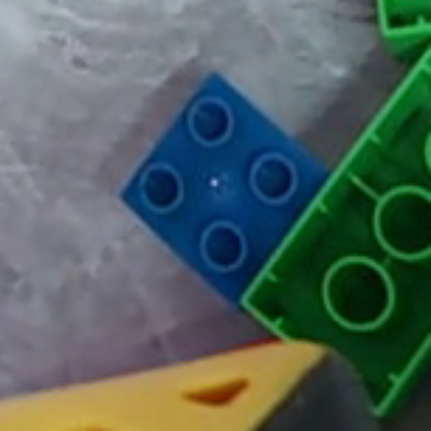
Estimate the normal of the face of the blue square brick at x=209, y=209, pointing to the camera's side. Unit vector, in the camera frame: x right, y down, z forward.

(-0.31, -0.11, -0.94)

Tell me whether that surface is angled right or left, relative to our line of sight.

left

